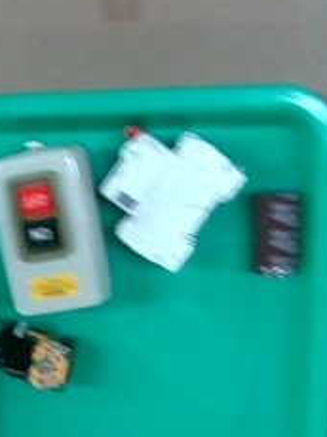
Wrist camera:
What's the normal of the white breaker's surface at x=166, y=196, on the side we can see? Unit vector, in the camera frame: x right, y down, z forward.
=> [-0.03, 0.11, -0.99]
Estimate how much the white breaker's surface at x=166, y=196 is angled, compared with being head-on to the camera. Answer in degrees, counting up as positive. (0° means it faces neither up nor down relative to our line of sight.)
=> -5
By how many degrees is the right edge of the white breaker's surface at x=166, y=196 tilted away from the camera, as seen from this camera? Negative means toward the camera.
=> -2
